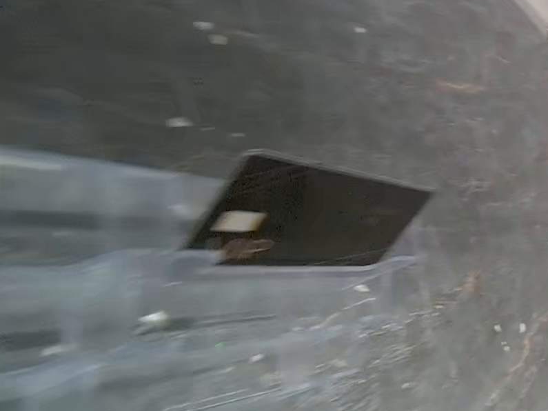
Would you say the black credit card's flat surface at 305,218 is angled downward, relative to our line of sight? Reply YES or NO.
YES

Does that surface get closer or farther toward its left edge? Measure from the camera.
Closer

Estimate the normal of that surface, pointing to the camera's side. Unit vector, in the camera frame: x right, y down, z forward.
[0.41, 0.63, -0.66]

